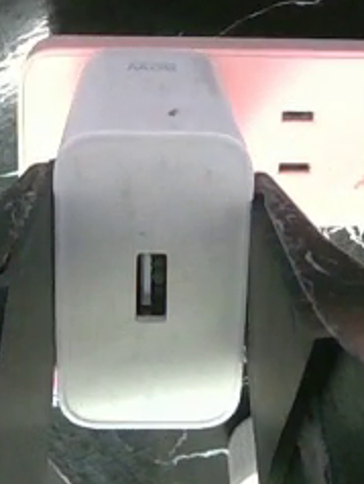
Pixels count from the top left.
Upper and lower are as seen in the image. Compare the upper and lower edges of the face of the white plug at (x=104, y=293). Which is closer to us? the upper edge
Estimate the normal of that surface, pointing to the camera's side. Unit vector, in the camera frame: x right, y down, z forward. [0.06, 0.40, -0.91]
